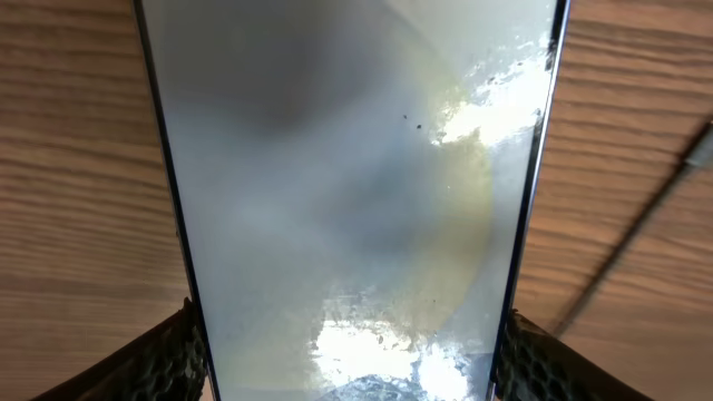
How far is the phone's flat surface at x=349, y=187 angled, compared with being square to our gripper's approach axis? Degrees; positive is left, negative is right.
2
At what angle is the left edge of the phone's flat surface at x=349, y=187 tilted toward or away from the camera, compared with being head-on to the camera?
away by 3 degrees
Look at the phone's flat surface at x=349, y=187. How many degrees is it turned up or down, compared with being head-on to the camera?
down by 16 degrees
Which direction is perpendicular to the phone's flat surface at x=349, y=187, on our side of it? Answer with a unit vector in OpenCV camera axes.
[-0.03, 0.31, -0.95]
